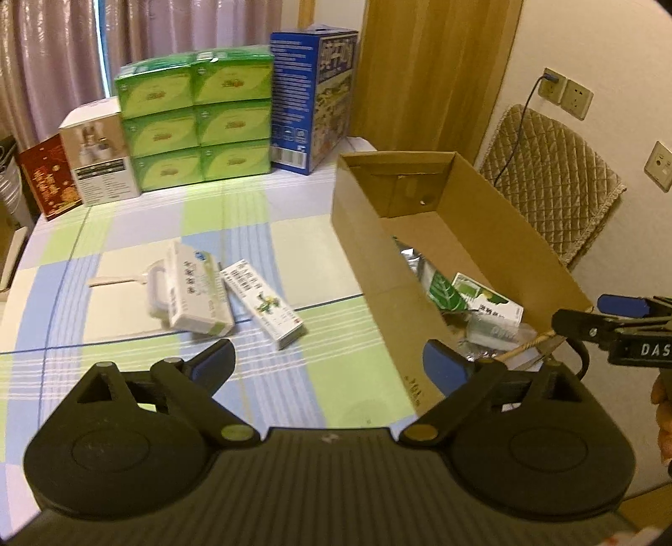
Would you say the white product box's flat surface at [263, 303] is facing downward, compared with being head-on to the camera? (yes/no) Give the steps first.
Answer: Normal (right, down, forward): x=0.12, y=-0.64, z=-0.76
Result: No.
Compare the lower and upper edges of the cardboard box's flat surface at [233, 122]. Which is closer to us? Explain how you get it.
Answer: Normal (right, down, forward): x=0.31, y=0.77, z=-0.56
Result: Upper.
